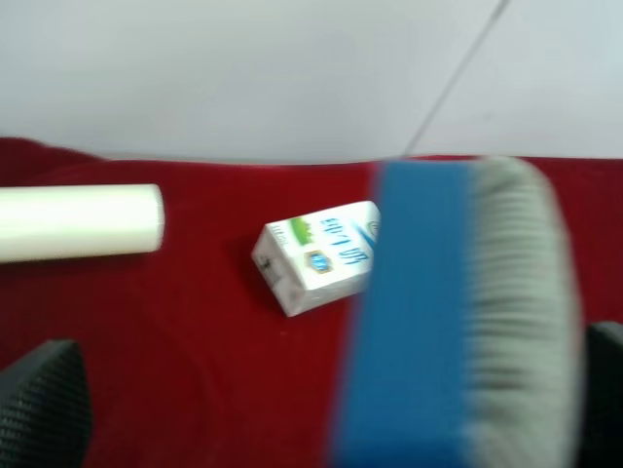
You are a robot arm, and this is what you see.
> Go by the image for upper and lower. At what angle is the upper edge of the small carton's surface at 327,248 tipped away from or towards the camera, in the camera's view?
39 degrees away
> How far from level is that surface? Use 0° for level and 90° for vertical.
2 degrees
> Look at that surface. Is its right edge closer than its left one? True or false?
False
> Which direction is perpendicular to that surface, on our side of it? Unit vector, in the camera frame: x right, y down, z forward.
(0.35, -0.60, -0.72)
